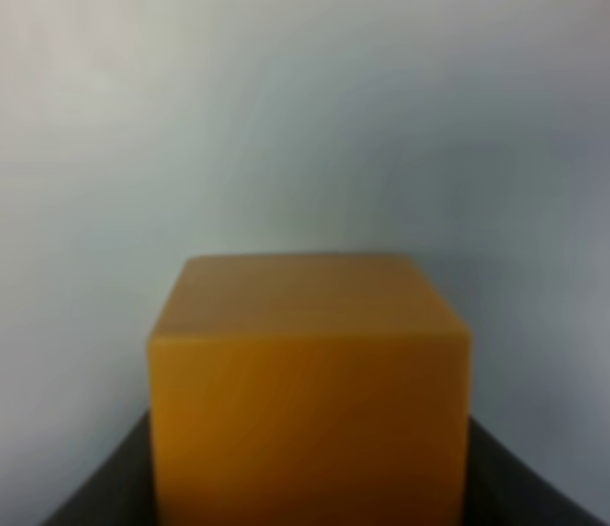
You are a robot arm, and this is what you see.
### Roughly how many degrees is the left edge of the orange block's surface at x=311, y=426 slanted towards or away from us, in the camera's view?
5° towards

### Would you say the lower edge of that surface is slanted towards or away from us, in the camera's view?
Away

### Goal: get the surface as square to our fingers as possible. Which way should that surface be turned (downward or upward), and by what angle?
Turn it 4° down

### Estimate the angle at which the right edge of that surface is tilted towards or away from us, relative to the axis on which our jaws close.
0°

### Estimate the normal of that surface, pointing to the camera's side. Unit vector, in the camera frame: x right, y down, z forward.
(0.08, 0.31, -0.95)

